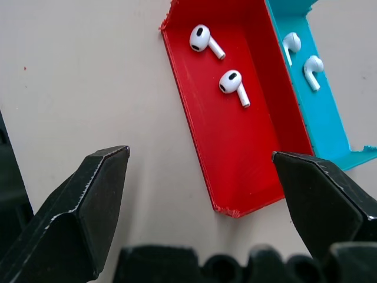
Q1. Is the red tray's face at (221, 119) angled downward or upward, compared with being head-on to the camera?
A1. upward

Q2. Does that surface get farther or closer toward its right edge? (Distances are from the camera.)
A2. farther

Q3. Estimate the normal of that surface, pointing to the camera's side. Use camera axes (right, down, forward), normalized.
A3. [0.29, -0.14, -0.94]

